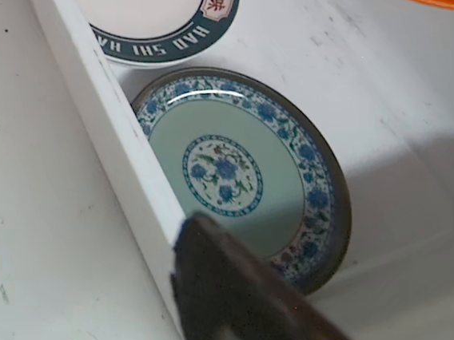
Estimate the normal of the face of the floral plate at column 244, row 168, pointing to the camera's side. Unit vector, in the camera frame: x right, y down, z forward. x=0.32, y=-0.24, z=-0.92
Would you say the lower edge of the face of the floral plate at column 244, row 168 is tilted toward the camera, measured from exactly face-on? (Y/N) Y
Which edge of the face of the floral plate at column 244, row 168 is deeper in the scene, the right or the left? right
